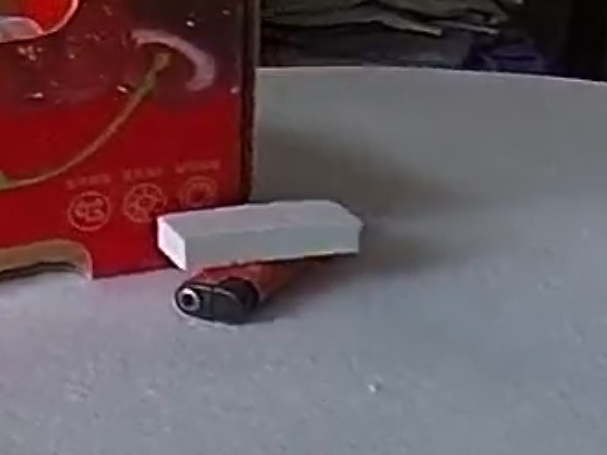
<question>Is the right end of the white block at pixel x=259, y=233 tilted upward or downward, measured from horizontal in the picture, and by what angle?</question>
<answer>5 degrees up</answer>
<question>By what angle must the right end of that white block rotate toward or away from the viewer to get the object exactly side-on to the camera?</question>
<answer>turn it 19 degrees toward the viewer</answer>
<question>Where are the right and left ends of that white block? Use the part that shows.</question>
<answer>x=360, y=227 and x=158, y=243</answer>
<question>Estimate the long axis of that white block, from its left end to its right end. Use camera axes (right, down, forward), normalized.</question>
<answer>x=0.93, y=-0.08, z=0.36</answer>
